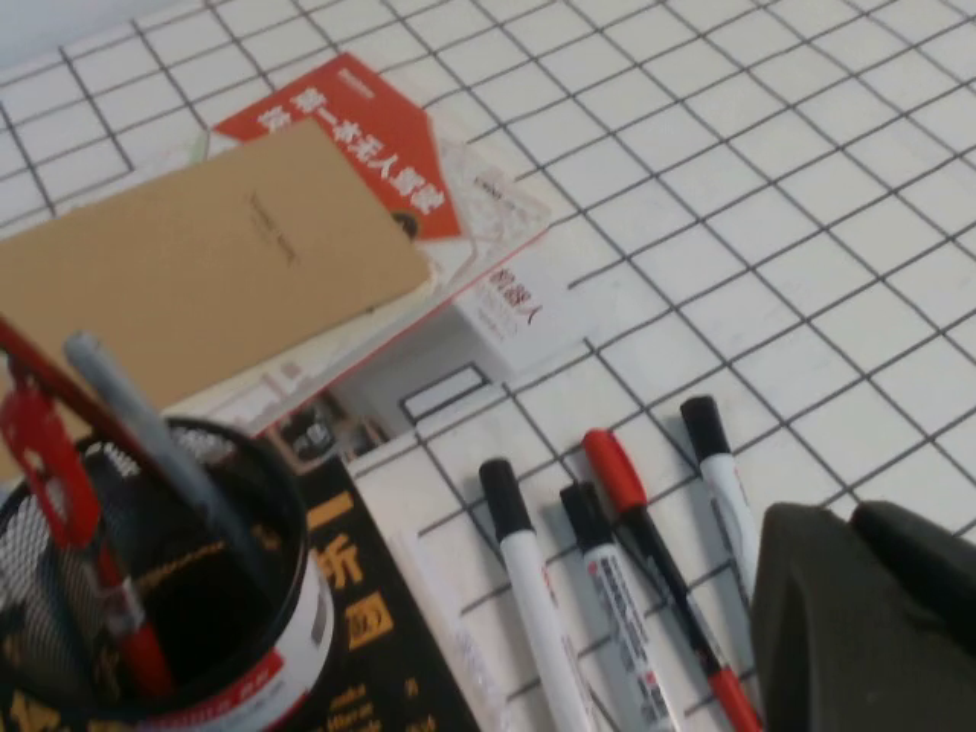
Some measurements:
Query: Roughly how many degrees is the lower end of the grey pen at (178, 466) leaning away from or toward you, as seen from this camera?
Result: 30 degrees away from me
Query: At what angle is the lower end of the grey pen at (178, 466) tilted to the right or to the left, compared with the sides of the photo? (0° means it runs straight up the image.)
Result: 40 degrees to the right
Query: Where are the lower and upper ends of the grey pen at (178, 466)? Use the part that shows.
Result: (280, 590) and (70, 336)
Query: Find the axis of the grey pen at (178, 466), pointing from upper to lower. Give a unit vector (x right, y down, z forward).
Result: (0.37, 0.74, 0.56)
